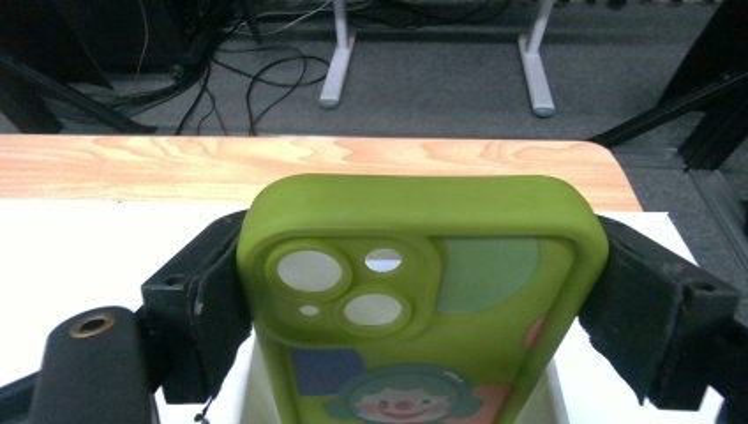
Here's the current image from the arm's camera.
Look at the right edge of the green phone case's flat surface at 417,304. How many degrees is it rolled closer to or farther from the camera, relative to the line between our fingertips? 2° farther from the camera
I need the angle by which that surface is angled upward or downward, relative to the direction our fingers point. 16° downward
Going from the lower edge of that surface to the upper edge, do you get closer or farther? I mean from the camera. closer
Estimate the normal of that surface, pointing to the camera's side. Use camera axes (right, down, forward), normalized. (0.04, 0.56, -0.83)
